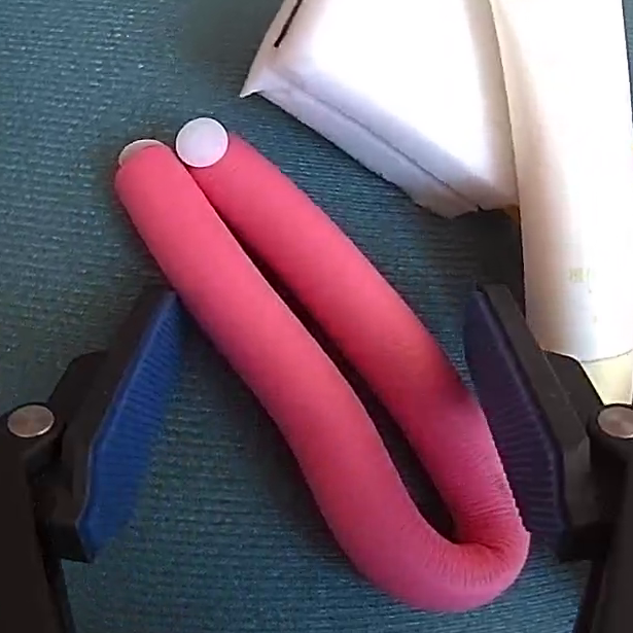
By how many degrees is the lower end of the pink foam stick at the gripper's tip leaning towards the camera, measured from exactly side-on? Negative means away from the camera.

1

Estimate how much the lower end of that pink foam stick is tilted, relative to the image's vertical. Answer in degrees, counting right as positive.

36

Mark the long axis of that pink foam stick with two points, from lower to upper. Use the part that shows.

<504, 589> and <168, 122>

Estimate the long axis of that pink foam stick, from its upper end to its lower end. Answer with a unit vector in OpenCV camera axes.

x=0.57, y=0.82, z=-0.09

